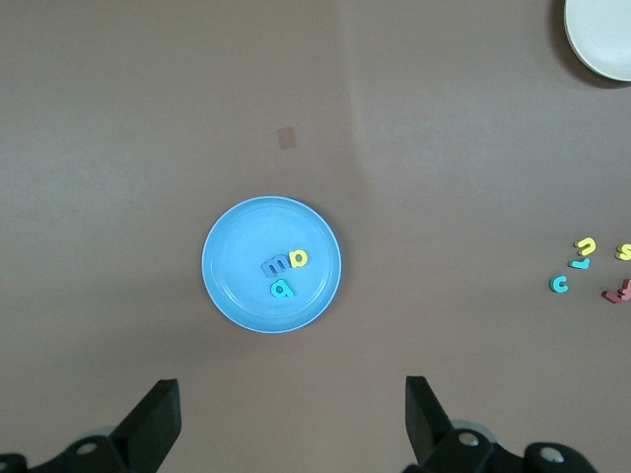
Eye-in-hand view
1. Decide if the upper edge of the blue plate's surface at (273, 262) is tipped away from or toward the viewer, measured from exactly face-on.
toward
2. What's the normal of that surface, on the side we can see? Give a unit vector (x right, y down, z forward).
x=-0.01, y=0.08, z=-1.00
